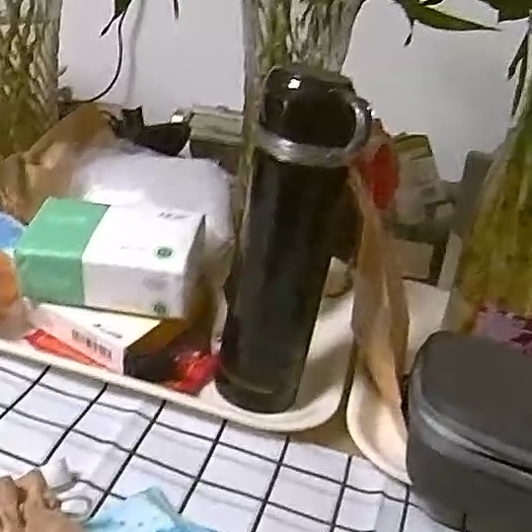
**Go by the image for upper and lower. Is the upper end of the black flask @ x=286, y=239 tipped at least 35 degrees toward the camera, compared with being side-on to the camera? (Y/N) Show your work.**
Ends: upper x=317, y=68; lower x=244, y=408
Axis, lower to upper (right, down, forward): (0.21, -0.87, -0.44)
Result: N

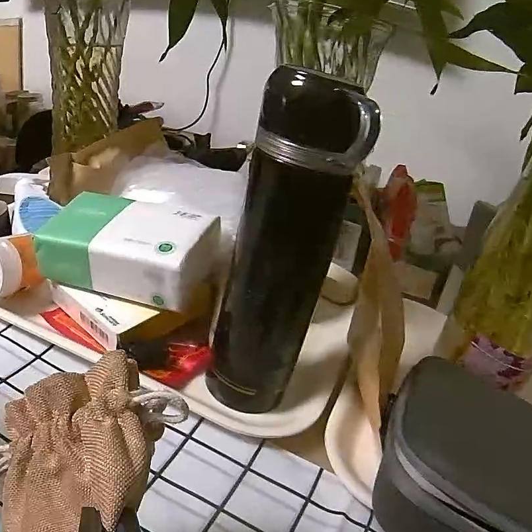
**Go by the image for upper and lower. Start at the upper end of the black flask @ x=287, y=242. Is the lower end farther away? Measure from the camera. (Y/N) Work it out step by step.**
Ends: lower x=232, y=408; upper x=330, y=75
Axis, upper to lower (right, down, forward): (-0.26, 0.85, 0.47)
Result: Y

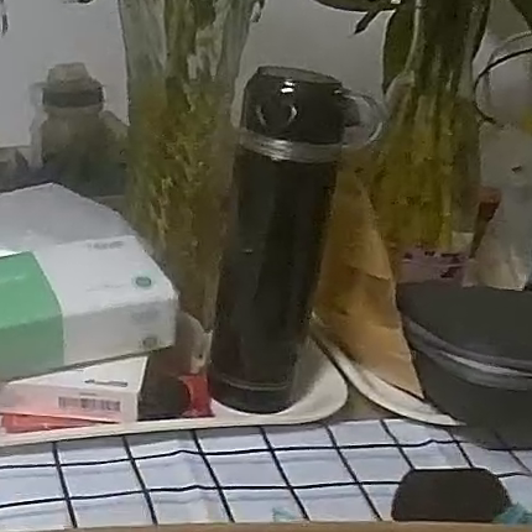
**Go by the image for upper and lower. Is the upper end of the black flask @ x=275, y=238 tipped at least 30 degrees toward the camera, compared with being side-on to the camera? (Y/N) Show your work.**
Ends: upper x=304, y=69; lower x=245, y=410
Axis, lower to upper (right, down, forward): (0.17, -0.91, -0.37)
Result: N

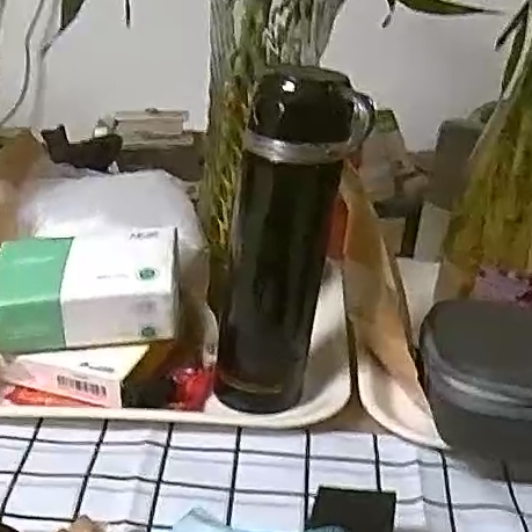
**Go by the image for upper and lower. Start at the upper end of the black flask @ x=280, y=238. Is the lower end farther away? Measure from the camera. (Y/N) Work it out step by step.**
Ends: lower x=257, y=413; upper x=308, y=66
Axis, upper to lower (right, down, forward): (-0.10, 0.90, 0.42)
Result: Y

